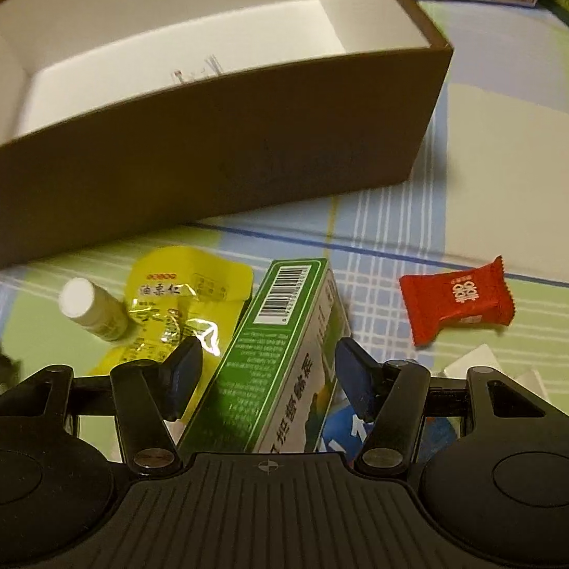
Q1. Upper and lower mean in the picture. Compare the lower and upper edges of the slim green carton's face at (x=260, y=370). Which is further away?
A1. Upper

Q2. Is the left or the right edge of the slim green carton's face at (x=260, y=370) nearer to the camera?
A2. Right

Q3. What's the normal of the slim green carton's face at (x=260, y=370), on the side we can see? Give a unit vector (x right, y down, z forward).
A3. x=-0.29, y=-0.73, z=-0.63

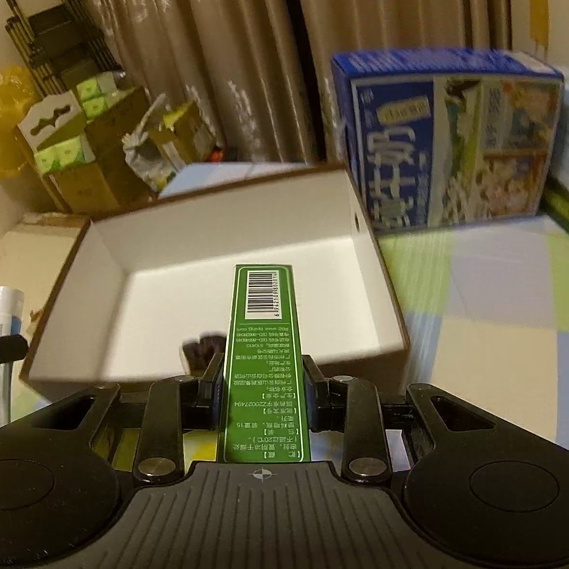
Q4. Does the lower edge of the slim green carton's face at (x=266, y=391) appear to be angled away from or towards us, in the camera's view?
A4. Towards

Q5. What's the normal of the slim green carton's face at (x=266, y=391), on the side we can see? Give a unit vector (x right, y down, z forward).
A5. x=0.01, y=-0.79, z=-0.61

